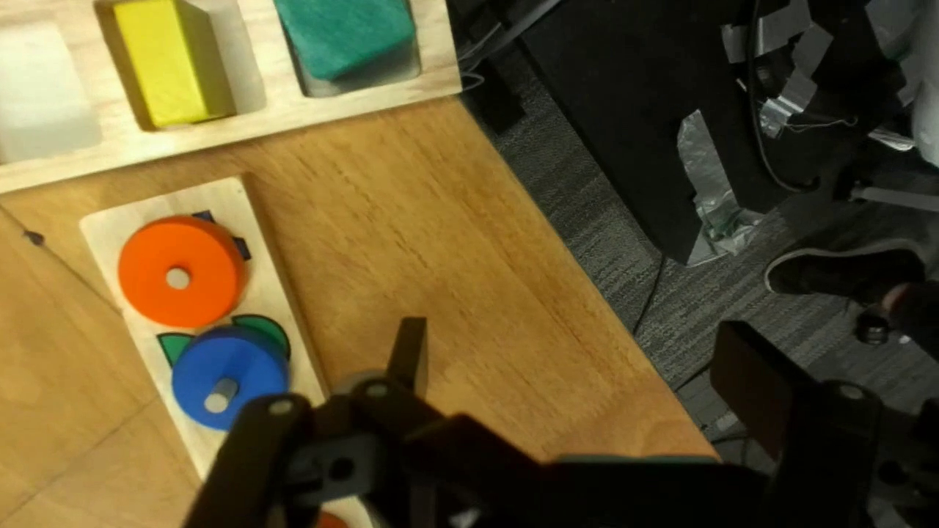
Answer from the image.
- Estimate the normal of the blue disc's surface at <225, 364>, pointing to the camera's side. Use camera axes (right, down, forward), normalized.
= [0.11, 0.26, -0.96]
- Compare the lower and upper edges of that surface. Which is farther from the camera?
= lower
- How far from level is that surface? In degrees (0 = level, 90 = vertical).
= 2 deg
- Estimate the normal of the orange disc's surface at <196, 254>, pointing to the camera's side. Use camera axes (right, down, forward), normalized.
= [0.12, 0.28, -0.95]
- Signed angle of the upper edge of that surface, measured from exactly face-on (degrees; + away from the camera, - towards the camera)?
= -16
